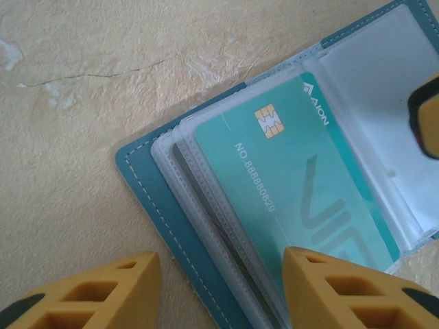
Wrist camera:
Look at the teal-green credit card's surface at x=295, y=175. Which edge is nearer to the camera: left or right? the left edge
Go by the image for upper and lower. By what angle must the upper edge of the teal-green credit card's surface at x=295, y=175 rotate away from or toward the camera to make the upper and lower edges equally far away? turn it 1 degree toward the camera
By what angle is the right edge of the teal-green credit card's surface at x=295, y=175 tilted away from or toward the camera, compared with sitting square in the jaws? 14 degrees away from the camera
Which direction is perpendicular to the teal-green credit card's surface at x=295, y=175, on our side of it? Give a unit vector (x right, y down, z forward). x=0.25, y=-0.05, z=-0.97
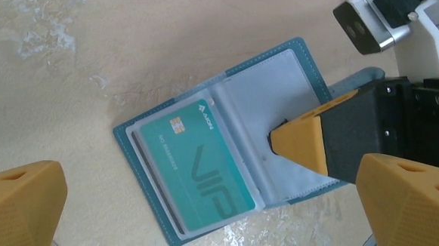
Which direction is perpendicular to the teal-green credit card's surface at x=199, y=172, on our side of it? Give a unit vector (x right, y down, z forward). x=-0.14, y=0.25, z=-0.96
